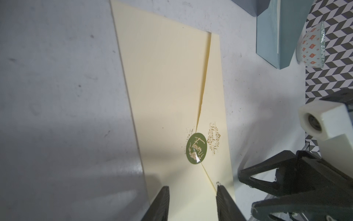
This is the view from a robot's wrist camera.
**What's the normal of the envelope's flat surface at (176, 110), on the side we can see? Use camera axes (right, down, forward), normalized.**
(0.56, -0.03, -0.83)

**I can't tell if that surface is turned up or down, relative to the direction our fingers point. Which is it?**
up

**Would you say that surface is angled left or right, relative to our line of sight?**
right

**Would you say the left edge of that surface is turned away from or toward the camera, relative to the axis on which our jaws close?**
toward

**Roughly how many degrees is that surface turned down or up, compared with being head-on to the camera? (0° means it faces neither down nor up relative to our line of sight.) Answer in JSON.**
{"direction": "up", "degrees": 2}

